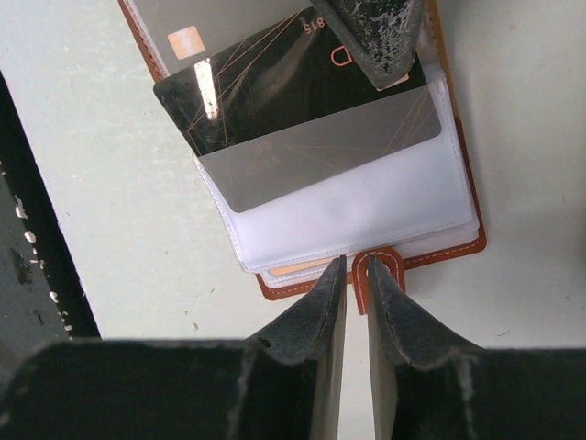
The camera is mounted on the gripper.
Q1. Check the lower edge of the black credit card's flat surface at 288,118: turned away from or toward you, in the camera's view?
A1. away

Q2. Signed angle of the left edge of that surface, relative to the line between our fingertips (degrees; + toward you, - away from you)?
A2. -2

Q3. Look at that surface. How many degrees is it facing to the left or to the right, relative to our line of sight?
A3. 11 degrees left

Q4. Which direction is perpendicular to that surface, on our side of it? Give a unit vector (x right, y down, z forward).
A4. x=-0.17, y=0.45, z=-0.87

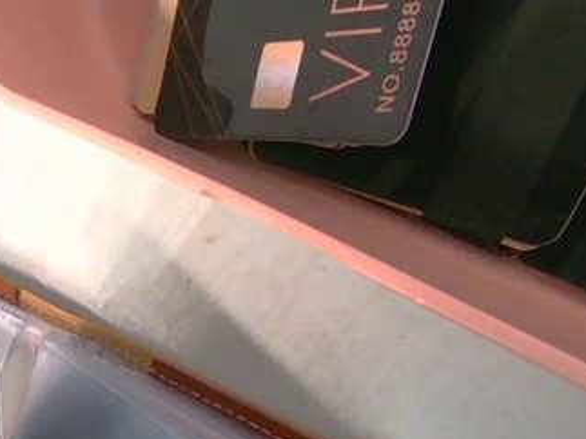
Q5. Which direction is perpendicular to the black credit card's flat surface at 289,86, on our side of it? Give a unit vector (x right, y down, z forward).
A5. x=-0.56, y=-0.15, z=-0.82

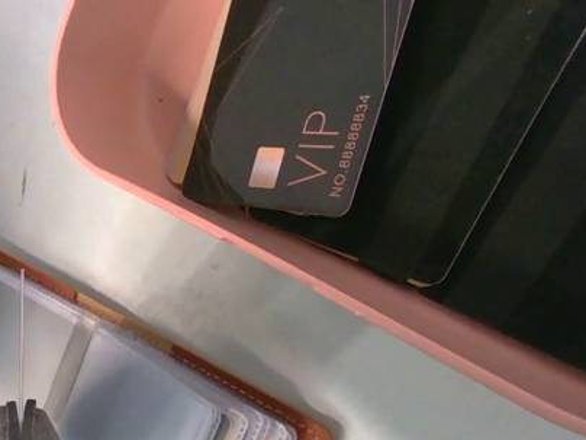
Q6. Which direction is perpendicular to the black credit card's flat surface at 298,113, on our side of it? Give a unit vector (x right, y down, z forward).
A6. x=-0.48, y=-0.22, z=-0.85

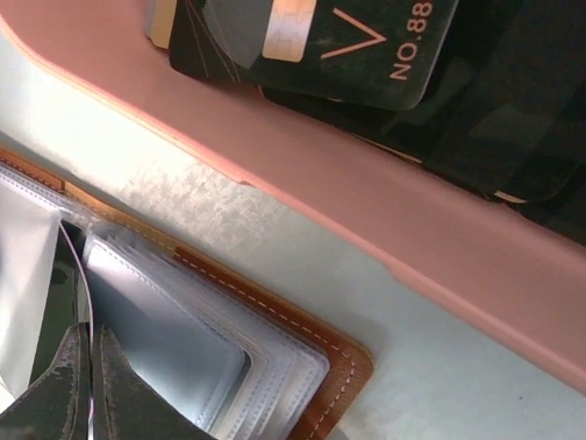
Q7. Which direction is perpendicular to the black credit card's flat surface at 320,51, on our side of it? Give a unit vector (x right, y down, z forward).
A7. x=-0.44, y=0.17, z=-0.88

